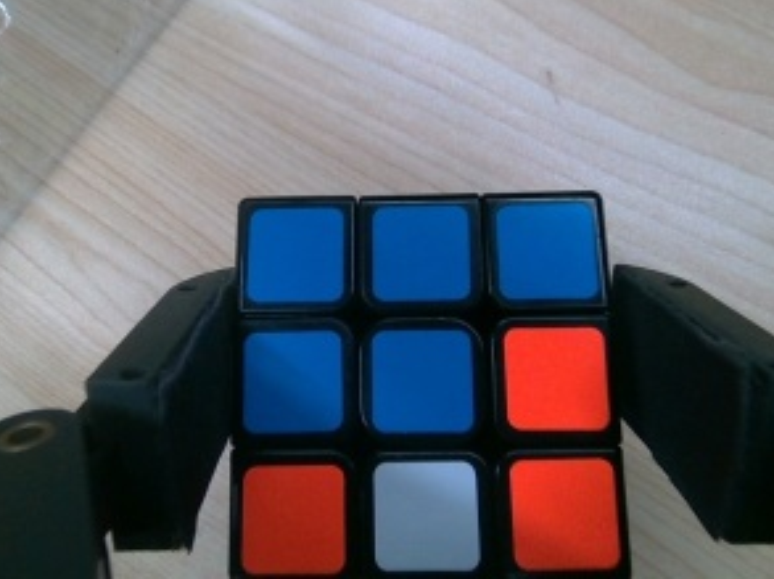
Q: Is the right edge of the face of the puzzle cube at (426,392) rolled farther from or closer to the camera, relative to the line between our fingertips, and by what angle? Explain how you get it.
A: Normal (right, down, forward): [0.01, -0.16, -0.99]
Line between the fingertips: [1.00, 0.01, 0.03]
Result: 1 degree closer
